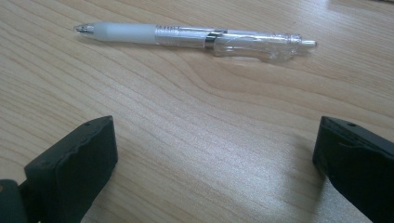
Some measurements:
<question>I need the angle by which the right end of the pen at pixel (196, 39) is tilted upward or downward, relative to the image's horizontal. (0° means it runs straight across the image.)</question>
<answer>6 degrees down</answer>
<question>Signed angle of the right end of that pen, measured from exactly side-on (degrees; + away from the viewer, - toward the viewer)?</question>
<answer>-5</answer>
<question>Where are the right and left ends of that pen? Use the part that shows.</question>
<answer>(314, 51) and (74, 26)</answer>
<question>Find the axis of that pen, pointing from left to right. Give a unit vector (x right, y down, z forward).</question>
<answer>(0.99, 0.12, -0.03)</answer>
